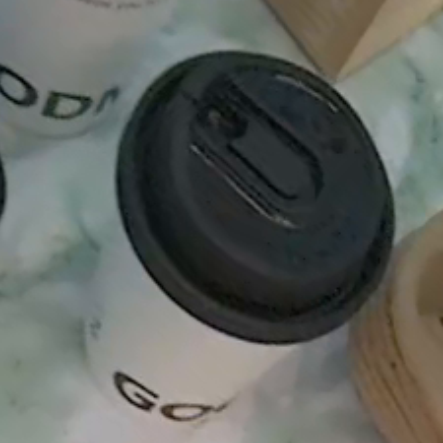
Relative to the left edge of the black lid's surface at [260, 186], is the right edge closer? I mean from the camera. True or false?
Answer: False
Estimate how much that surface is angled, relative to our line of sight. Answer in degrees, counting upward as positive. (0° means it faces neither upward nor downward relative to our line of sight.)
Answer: 31
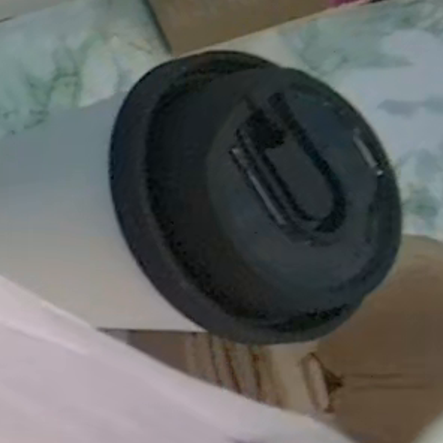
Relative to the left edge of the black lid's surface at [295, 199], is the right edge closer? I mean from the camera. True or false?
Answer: False
